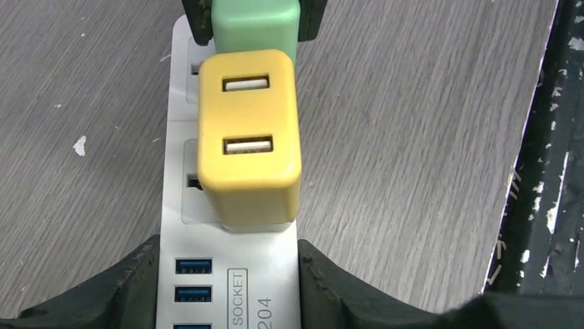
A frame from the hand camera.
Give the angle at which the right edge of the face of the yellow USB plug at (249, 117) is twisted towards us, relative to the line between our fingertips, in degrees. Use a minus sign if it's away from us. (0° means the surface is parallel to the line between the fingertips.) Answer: 4
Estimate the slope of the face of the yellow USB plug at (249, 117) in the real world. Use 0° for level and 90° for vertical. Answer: 2 degrees
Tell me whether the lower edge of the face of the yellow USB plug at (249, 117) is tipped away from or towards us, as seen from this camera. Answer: towards
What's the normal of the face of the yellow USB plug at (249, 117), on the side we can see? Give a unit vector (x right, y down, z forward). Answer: (0.07, -0.41, -0.91)
